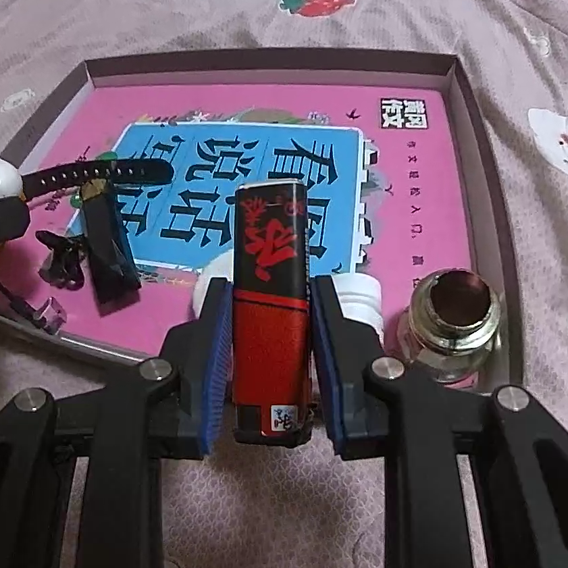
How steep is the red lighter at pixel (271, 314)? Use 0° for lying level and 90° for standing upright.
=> 16°
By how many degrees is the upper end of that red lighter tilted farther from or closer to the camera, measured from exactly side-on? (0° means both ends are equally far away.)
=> farther from the camera by 5°
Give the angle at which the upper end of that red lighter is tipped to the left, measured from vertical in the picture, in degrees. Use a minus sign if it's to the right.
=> 0
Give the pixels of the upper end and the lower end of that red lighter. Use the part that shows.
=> (271, 179) and (271, 446)
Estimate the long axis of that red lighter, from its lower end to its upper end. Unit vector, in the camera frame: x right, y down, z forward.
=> x=-0.01, y=-0.99, z=0.15
